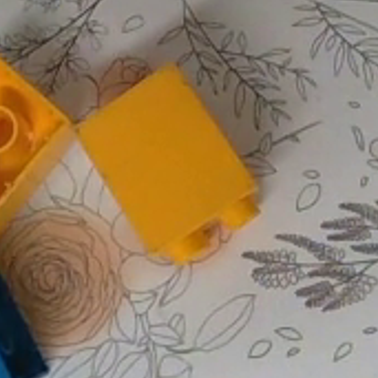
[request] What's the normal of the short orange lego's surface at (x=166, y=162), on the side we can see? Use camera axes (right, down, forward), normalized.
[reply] (-0.12, -0.05, -0.99)
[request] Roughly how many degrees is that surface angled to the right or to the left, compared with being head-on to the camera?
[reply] left by 8 degrees
